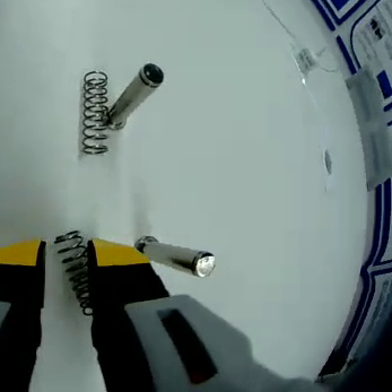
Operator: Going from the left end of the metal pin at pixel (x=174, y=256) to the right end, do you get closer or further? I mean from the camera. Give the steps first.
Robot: Ends: right (x=213, y=268); left (x=135, y=242)
Axis, left to right (right, down, forward): (0.63, -0.02, -0.78)
Result: Closer
